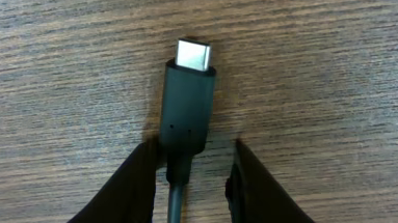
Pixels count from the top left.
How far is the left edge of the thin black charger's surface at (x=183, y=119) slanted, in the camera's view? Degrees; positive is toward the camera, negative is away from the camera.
-6
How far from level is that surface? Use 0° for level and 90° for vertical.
2°
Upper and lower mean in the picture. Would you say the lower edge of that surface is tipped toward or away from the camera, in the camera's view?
away
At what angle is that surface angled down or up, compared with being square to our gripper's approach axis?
4° up
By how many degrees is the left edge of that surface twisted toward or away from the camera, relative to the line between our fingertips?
3° away
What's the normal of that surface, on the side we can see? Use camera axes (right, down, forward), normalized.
x=-0.05, y=0.55, z=-0.83
